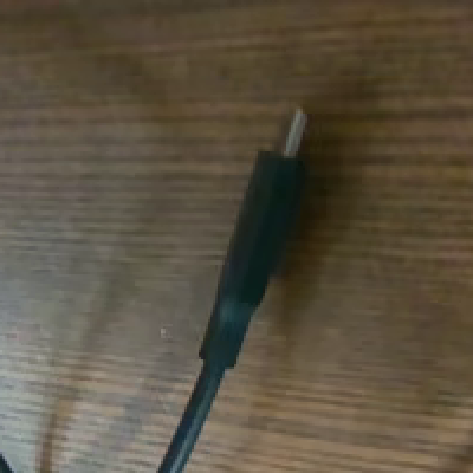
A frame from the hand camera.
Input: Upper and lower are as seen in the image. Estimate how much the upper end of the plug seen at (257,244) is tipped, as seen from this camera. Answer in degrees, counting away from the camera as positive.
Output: -4
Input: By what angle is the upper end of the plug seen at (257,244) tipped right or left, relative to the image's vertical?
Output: 19° right
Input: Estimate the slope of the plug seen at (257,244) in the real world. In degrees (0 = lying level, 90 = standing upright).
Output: 11°
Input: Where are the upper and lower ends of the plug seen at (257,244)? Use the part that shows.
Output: (303,110) and (214,369)
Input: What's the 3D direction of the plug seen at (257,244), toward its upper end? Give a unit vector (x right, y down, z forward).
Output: x=0.32, y=-0.95, z=-0.07
